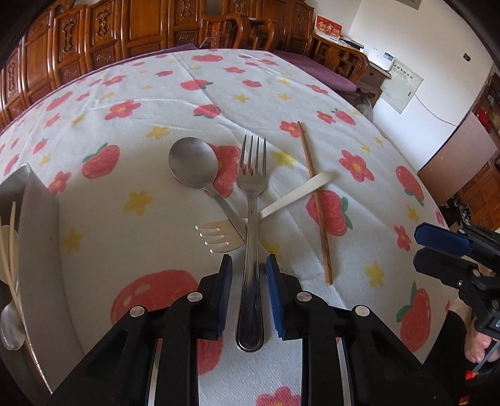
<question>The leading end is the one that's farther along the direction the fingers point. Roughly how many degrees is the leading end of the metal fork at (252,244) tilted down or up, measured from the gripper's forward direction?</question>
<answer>up by 43 degrees</answer>
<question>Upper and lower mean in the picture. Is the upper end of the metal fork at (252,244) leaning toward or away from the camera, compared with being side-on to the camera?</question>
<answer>away from the camera</answer>
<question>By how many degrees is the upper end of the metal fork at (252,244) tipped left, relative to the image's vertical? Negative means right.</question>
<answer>-1</answer>
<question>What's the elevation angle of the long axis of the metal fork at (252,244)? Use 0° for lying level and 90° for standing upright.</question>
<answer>1 degree</answer>
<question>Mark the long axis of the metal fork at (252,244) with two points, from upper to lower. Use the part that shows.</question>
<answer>(254,135) and (249,351)</answer>
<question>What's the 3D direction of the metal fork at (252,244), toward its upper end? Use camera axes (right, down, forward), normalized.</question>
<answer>(0.03, -0.83, 0.56)</answer>
